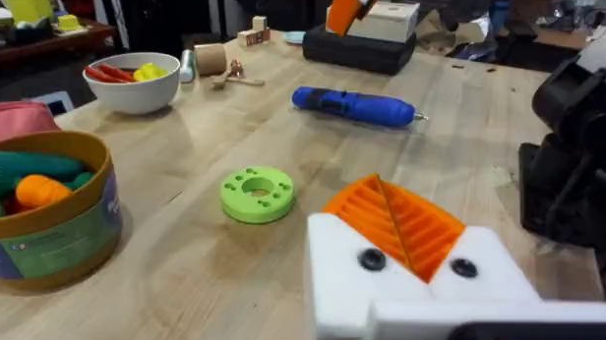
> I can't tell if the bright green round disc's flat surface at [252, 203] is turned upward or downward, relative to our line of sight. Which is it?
upward
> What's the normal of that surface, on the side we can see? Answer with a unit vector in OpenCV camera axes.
x=0.03, y=-0.81, z=-0.59
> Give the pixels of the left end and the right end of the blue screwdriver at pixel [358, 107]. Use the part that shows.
[292, 94] and [427, 120]
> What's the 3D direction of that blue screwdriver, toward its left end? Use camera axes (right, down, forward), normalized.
x=-0.92, y=-0.24, z=0.31
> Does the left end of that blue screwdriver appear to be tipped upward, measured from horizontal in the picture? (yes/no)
yes
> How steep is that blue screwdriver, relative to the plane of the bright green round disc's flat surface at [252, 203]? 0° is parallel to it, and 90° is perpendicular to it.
1°
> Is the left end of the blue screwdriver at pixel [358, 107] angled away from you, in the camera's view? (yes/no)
yes
